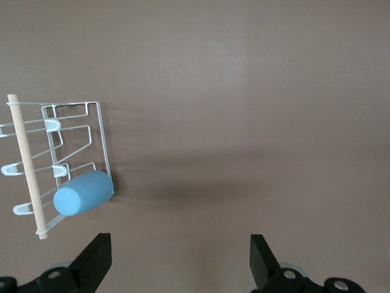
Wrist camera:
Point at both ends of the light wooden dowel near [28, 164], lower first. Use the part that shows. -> [43, 230] and [12, 94]
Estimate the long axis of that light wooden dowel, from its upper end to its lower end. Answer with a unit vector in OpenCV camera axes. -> [0.08, 0.98, 0.19]
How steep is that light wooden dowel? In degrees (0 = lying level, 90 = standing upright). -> 0°
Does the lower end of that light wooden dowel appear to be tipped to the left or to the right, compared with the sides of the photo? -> to the right
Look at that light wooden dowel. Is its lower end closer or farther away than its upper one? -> farther away
